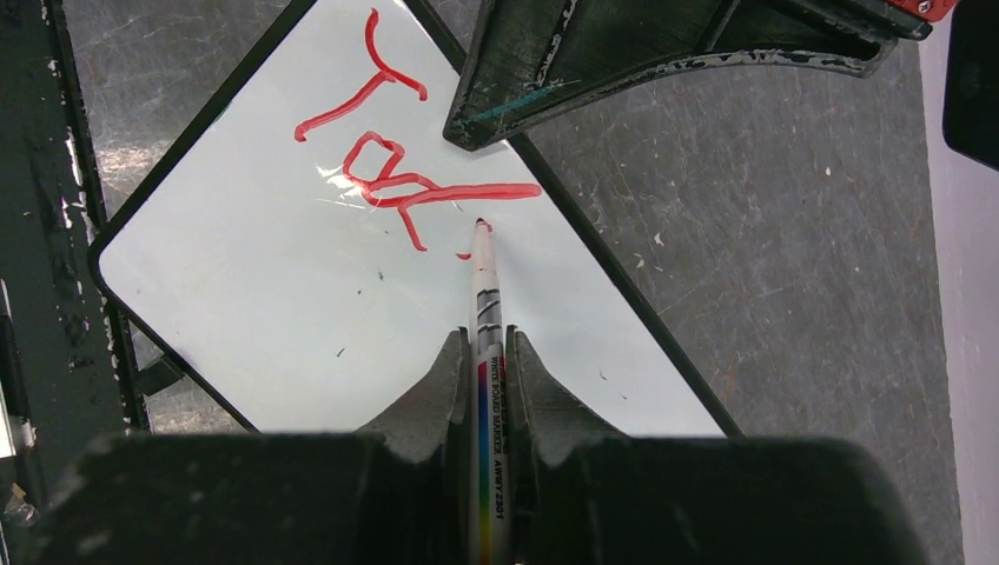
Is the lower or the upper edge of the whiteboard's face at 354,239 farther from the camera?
Lower.
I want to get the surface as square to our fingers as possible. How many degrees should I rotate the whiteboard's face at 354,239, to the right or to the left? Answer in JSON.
{"turn": "right", "degrees": 13}
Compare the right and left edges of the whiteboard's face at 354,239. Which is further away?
Left.
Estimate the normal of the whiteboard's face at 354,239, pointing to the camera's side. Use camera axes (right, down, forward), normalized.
[-0.21, 0.44, -0.88]
